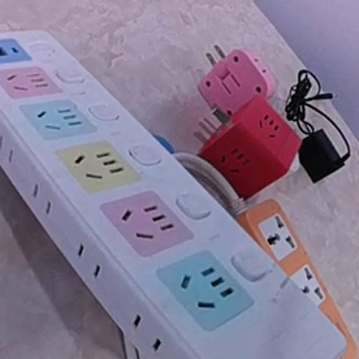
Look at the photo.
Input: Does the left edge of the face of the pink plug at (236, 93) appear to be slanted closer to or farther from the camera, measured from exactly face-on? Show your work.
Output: Normal (right, down, forward): x=-0.59, y=0.25, z=-0.76
Result: farther
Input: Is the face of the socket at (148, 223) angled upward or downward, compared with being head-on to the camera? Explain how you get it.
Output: Normal (right, down, forward): x=0.28, y=-0.75, z=-0.60
Result: up
